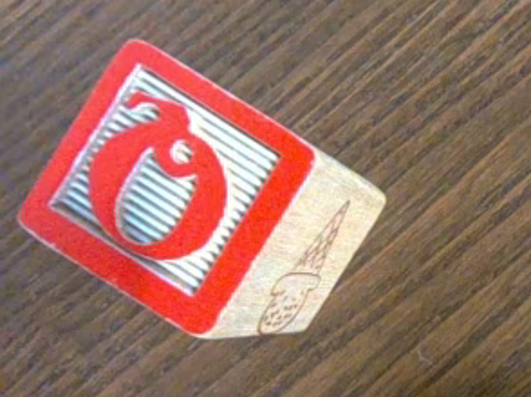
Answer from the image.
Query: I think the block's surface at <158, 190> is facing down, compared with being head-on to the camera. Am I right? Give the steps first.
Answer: Normal (right, down, forward): [-0.45, -0.16, -0.88]
Result: No
